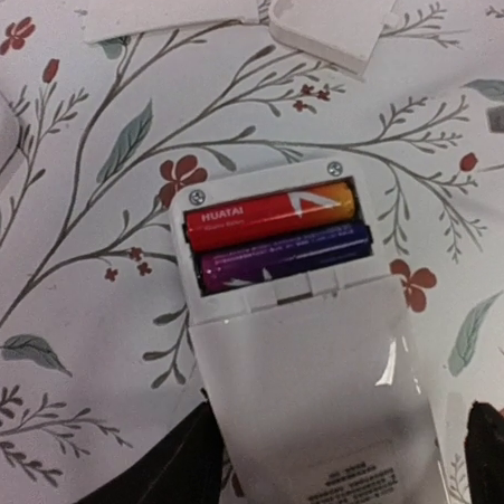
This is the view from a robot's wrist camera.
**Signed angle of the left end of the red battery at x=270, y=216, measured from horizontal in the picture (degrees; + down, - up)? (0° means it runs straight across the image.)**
13

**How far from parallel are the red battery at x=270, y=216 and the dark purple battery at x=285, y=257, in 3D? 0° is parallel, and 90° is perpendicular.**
0°

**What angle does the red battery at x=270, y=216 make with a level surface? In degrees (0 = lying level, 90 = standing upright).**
1°

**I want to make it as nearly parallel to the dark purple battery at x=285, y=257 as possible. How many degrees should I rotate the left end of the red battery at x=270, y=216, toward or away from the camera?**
0°

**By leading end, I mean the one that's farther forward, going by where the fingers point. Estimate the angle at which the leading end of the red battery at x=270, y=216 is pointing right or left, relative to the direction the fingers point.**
70° right

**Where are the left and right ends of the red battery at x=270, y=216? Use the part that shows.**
x=186, y=236 and x=354, y=197

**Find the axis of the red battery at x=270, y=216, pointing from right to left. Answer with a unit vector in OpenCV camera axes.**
[-0.97, 0.24, -0.02]

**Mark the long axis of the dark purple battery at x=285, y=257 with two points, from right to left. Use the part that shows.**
x=370, y=235 and x=201, y=278

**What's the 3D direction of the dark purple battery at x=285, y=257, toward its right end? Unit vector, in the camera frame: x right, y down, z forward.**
[0.97, -0.24, 0.01]

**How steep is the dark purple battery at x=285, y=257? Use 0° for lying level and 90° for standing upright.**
1°

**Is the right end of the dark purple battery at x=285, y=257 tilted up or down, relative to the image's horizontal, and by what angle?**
14° up

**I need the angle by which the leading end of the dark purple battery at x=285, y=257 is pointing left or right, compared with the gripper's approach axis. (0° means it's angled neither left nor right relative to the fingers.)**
70° right

